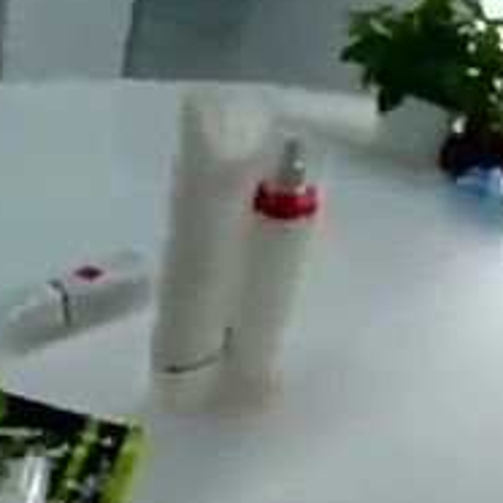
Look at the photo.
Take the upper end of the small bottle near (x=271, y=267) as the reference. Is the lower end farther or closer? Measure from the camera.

Farther

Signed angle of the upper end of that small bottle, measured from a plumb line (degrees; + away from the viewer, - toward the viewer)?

4

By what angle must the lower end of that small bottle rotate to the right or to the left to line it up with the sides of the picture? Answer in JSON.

{"turn": "right", "degrees": 14}

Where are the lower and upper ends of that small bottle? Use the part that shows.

(x=239, y=397) and (x=303, y=138)

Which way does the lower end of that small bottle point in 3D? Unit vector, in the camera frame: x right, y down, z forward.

x=-0.21, y=0.91, z=0.35

